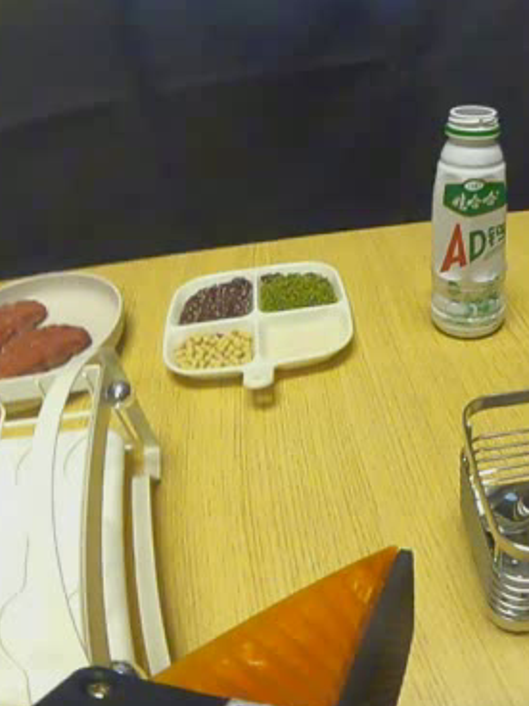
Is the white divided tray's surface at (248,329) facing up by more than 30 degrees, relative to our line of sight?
Yes.
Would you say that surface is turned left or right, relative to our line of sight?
Left.
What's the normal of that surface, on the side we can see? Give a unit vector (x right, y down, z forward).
(-0.18, -0.77, -0.61)
